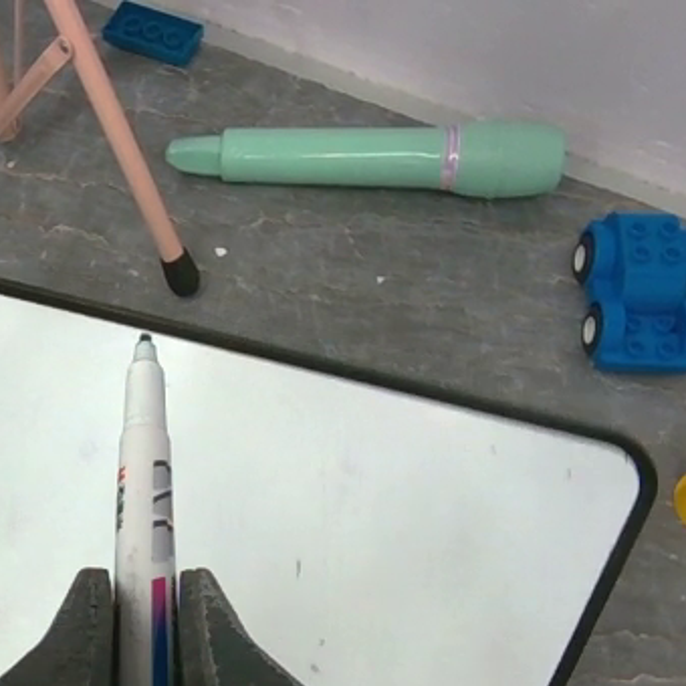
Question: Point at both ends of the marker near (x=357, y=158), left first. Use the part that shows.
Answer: (x=166, y=158) and (x=563, y=159)

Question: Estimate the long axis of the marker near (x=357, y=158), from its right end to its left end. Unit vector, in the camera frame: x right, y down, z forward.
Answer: [-1.00, -0.06, 0.00]

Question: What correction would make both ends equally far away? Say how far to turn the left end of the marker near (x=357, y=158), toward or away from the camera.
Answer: 0°

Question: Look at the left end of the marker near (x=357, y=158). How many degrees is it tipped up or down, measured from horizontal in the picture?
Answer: 0°

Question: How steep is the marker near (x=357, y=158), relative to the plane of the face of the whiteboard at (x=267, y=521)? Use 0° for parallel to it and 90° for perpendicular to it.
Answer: 5°

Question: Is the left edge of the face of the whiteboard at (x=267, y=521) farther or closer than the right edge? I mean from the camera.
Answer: farther

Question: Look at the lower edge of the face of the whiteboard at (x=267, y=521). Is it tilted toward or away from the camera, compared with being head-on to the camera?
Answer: away

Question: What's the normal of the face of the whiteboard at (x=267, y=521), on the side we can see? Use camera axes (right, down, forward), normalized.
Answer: [-0.11, 0.26, -0.96]

